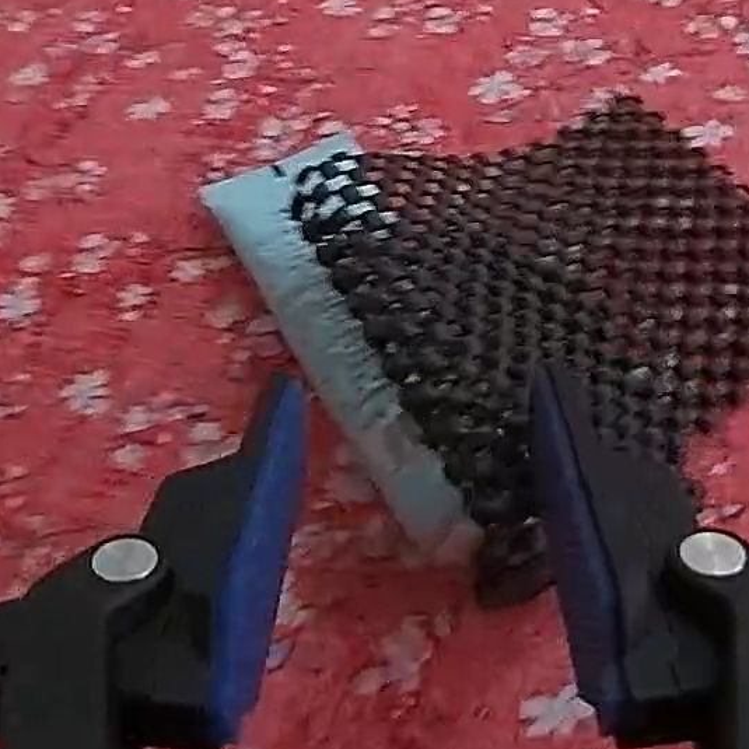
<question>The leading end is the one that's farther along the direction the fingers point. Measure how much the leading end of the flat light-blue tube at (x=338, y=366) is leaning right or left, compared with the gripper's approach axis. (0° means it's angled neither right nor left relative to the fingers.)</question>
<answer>31 degrees left</answer>
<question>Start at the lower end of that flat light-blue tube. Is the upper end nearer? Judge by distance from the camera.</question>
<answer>nope</answer>
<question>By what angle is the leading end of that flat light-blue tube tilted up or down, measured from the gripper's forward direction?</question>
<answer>25 degrees up</answer>
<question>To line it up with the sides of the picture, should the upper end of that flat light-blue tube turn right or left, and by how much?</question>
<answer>turn it 31 degrees right</answer>
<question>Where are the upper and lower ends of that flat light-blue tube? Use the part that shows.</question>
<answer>(x=227, y=174) and (x=456, y=553)</answer>
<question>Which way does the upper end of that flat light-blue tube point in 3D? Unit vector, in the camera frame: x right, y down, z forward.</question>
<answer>[-0.44, -0.71, 0.55]</answer>
